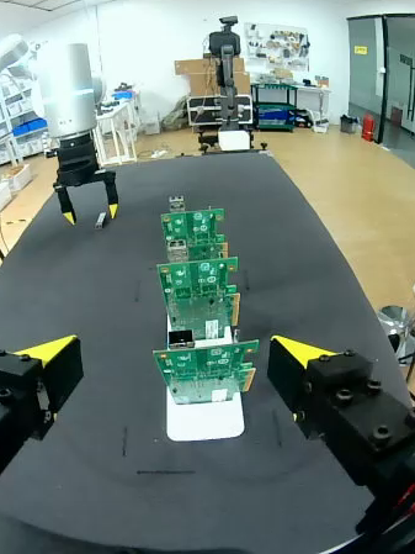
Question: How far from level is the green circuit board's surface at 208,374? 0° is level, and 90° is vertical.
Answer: 88 deg

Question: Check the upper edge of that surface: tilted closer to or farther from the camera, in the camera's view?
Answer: closer

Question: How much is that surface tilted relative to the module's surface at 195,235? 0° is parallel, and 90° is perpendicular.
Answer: 4 deg

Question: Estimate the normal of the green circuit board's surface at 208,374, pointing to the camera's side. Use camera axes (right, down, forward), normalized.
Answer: x=0.08, y=0.74, z=-0.67

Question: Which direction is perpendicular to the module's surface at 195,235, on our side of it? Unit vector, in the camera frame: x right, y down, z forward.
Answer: x=0.10, y=0.69, z=-0.72

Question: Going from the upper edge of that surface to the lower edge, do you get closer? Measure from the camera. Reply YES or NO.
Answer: NO

